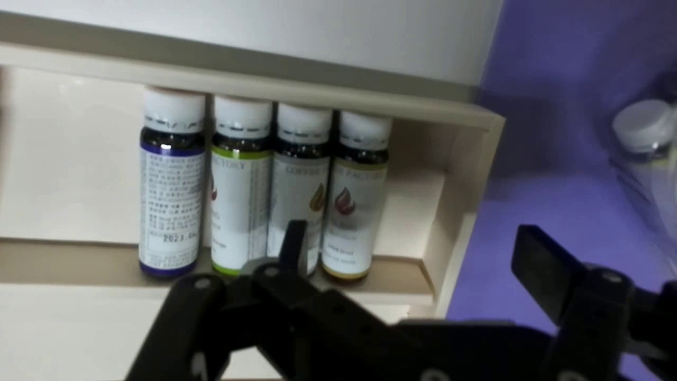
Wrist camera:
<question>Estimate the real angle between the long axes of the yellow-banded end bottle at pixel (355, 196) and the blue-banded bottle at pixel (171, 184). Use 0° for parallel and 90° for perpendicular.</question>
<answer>6 deg</answer>
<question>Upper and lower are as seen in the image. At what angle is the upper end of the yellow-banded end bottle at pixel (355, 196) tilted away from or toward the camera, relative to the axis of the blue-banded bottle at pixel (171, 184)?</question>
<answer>toward the camera by 5 deg</answer>
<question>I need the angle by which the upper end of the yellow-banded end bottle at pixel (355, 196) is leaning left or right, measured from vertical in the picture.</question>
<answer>right by 9 deg</answer>
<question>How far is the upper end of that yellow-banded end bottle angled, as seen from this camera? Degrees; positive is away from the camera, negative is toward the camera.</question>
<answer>-23</answer>
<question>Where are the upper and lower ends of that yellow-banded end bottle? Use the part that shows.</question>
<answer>(368, 114) and (343, 279)</answer>
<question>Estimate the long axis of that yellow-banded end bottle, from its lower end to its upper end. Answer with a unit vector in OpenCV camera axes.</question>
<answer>[0.12, -0.92, -0.36]</answer>
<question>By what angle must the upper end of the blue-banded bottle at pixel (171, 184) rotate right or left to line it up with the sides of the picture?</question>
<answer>turn it left by 3 deg</answer>
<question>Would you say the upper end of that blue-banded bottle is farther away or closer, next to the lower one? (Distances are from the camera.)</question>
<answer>closer</answer>
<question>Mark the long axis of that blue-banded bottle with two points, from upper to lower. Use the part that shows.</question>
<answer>(177, 89) and (166, 278)</answer>
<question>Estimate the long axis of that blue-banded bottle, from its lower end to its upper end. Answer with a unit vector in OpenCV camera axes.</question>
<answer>[0.18, -0.94, -0.28]</answer>
